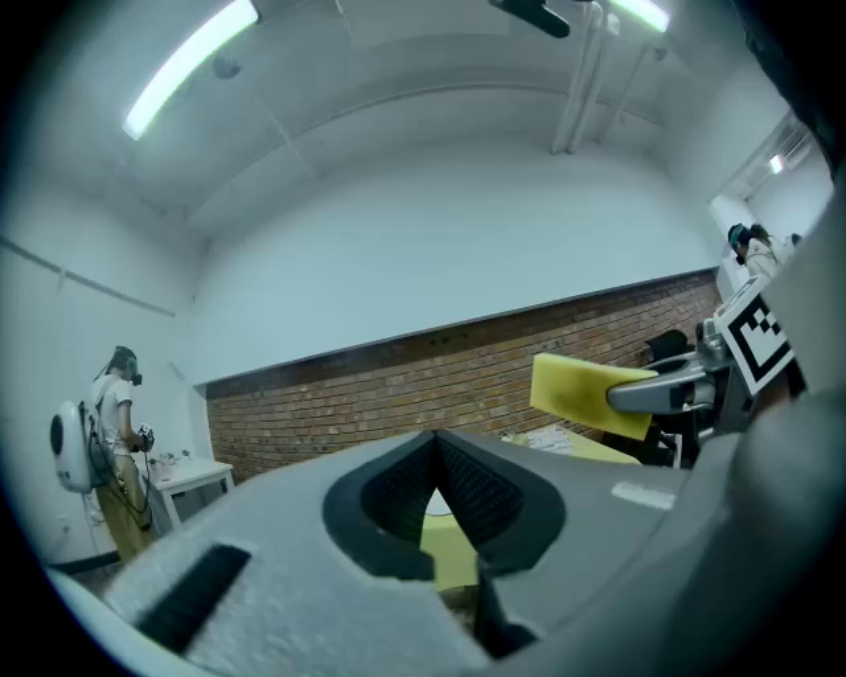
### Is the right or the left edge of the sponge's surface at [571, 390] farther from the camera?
left

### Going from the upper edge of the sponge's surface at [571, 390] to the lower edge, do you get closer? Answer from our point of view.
nope

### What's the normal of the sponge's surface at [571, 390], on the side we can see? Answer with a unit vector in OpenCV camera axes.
(-0.86, 0.09, -0.51)

